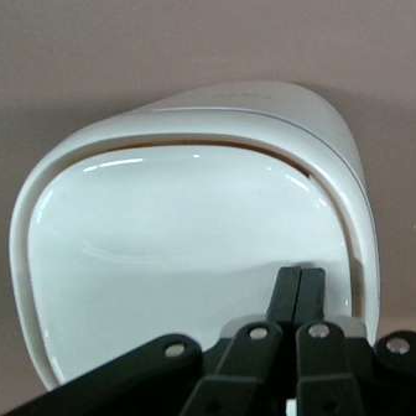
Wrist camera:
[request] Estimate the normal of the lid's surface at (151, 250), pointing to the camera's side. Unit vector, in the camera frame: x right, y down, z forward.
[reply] [-0.29, 0.44, -0.85]
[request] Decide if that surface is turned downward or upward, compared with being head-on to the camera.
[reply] down
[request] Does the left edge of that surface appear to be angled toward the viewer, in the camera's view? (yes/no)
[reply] no
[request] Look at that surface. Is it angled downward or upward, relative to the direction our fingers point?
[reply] down
